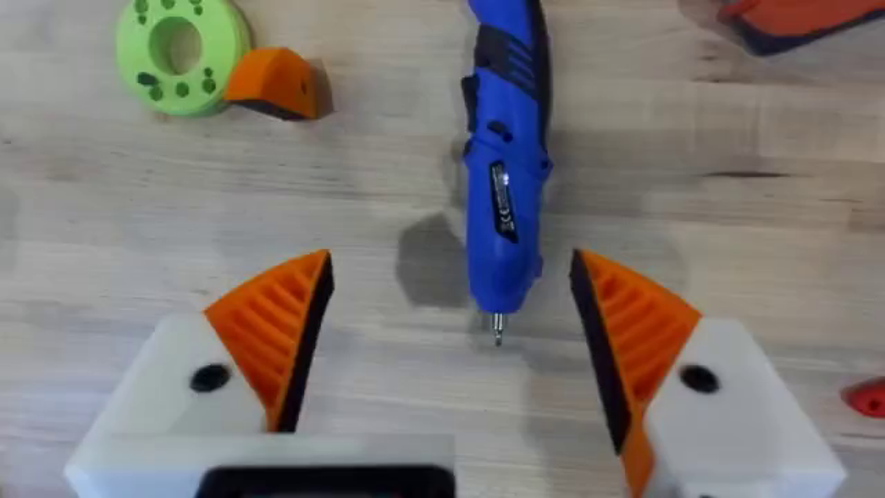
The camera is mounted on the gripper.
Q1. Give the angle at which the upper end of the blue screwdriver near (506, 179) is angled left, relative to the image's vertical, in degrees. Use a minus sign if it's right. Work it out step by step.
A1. Ends: upper (513, 0); lower (499, 345)
Result: -2

